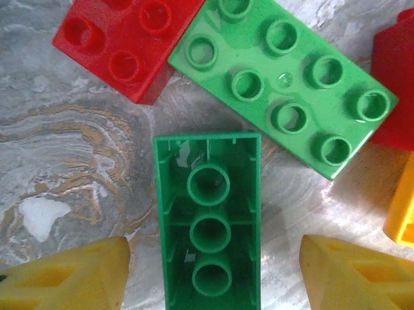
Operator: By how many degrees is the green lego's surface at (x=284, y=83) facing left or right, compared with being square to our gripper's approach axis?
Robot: 2° left.
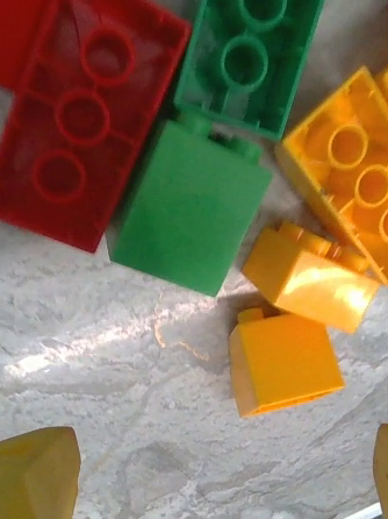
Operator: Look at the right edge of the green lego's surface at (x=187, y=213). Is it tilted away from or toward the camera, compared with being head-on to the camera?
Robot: Away from the camera.
